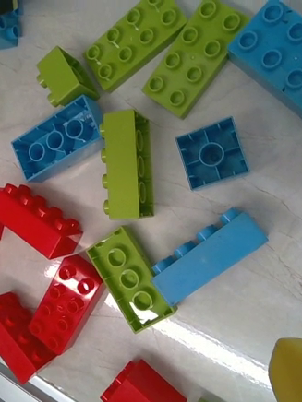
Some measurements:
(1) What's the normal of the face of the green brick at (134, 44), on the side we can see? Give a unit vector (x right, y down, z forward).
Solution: [-0.26, 0.00, -0.97]
